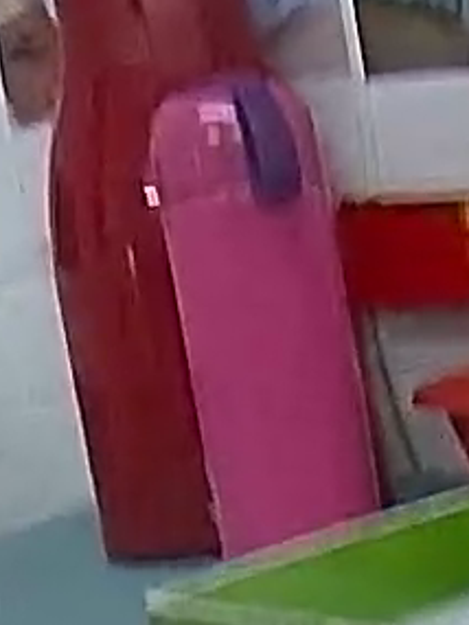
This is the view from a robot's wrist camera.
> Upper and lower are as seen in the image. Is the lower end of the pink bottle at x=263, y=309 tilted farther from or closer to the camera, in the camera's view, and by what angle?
farther from the camera by 5°
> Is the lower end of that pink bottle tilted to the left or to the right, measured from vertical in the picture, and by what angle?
to the right by 10°
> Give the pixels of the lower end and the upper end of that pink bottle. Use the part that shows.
x=304, y=545 and x=219, y=76
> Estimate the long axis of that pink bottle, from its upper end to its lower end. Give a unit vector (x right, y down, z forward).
[0.17, 0.98, 0.08]
